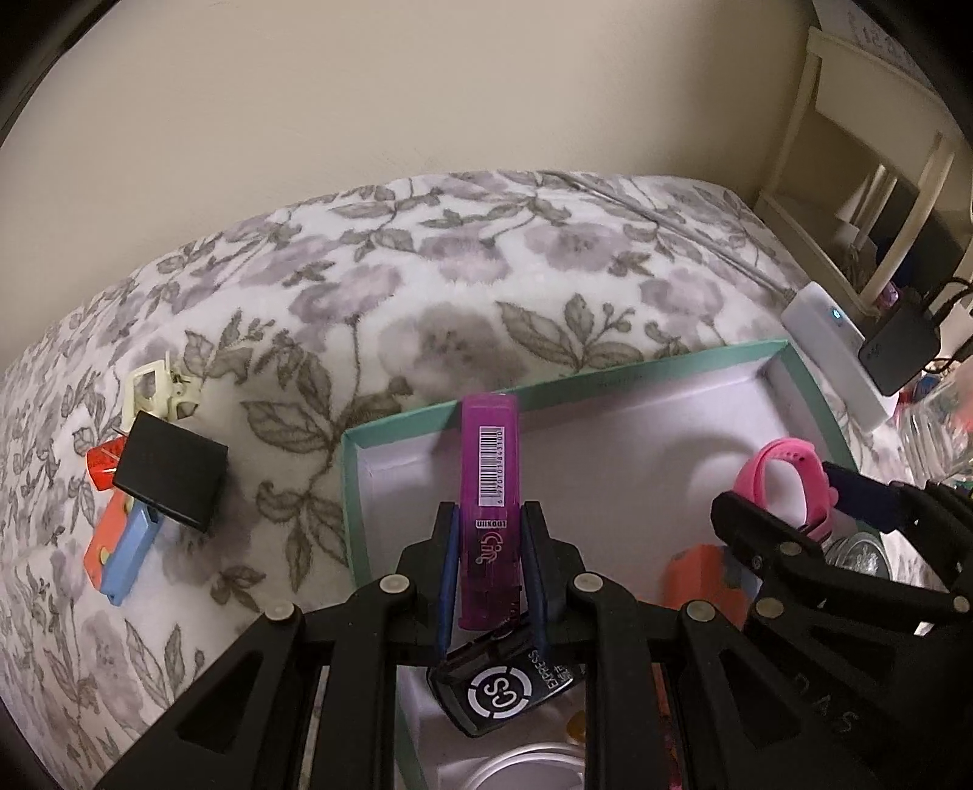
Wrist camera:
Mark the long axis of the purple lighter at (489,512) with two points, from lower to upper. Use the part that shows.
(490,630) and (488,393)
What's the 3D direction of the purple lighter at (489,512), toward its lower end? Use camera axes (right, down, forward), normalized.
x=0.01, y=0.96, z=-0.27
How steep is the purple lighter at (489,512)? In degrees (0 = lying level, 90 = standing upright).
16 degrees.
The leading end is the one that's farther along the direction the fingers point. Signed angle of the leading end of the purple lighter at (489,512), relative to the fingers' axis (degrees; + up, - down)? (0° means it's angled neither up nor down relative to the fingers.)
62
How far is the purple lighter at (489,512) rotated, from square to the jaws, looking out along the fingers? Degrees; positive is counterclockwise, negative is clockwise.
1
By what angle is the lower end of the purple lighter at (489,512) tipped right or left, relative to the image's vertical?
Right by 1 degree.
